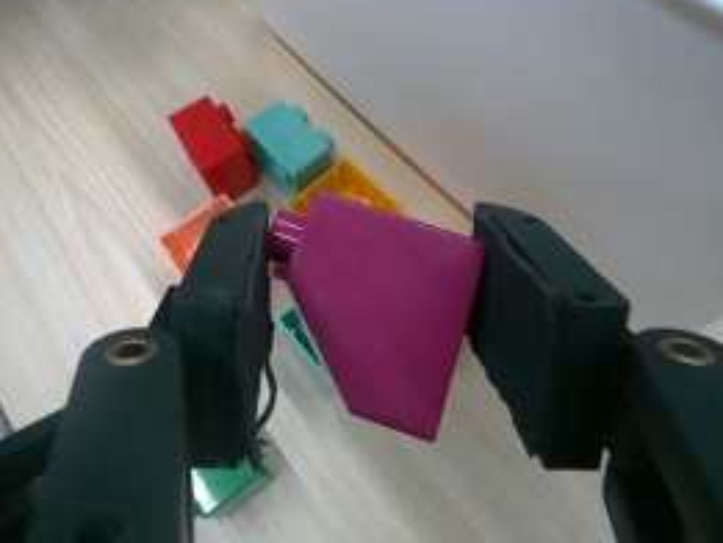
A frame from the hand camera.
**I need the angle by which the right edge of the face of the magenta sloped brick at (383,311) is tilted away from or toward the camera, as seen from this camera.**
Away by 5 degrees

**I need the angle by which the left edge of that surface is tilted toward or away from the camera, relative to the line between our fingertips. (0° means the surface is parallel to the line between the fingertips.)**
Away by 2 degrees

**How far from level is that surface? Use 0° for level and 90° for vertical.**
18 degrees

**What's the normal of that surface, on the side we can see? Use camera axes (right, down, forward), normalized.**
[0.05, -0.05, -1.00]

